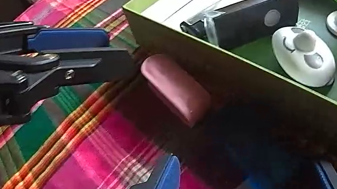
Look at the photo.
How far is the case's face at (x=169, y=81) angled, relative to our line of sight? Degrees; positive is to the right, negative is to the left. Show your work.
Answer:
Normal (right, down, forward): x=-0.22, y=-0.54, z=-0.81
Result: -15
